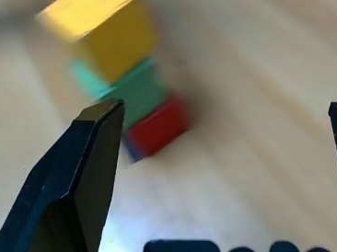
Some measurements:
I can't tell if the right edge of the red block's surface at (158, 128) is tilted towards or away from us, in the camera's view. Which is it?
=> away
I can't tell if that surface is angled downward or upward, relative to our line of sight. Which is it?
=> down
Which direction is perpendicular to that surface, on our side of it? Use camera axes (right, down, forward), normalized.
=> (0.57, 0.59, -0.57)
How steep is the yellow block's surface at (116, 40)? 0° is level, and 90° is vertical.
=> 85°
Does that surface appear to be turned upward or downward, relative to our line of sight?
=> down
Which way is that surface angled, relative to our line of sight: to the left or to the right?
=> right
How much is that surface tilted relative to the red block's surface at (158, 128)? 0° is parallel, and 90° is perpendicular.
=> 5°
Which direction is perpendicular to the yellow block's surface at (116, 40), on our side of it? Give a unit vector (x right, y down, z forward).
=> (0.60, 0.52, -0.61)
